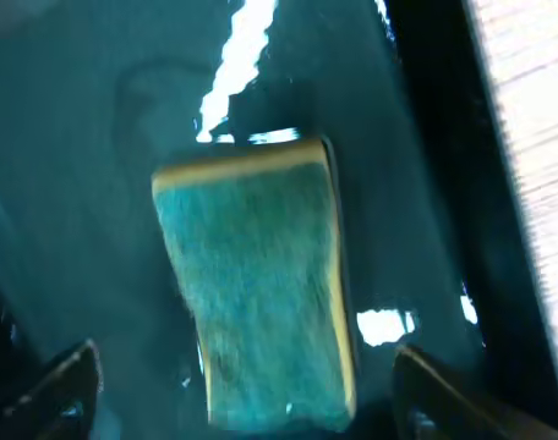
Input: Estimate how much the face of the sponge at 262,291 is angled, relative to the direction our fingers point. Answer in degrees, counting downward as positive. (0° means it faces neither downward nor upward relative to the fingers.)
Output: -12
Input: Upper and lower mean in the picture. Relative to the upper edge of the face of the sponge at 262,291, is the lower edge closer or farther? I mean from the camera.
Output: Farther.
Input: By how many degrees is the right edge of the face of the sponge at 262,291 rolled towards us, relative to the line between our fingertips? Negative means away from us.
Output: 3
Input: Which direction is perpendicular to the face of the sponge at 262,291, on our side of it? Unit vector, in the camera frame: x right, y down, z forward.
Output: x=0.03, y=0.22, z=-0.98
